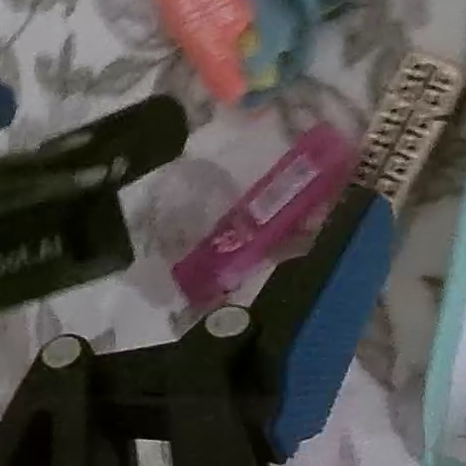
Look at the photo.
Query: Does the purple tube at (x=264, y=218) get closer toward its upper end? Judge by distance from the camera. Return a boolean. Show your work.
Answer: Ends: upper (x=345, y=138); lower (x=186, y=298)
Axis, lower to upper (right, down, forward): x=0.66, y=-0.65, z=-0.38
Result: True
